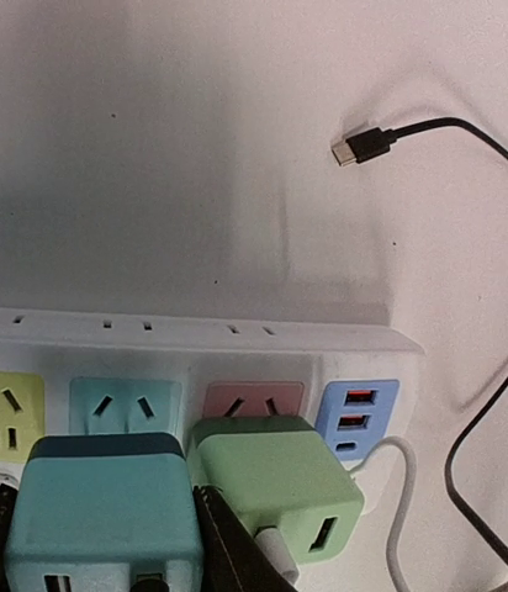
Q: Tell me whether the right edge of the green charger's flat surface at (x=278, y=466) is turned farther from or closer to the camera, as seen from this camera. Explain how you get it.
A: Normal (right, down, forward): (0.12, -0.96, -0.23)
Result: Farther.
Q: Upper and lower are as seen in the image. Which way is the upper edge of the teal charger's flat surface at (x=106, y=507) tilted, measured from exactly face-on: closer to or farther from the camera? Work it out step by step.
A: Normal (right, down, forward): (0.10, -0.95, -0.31)
Result: Farther.
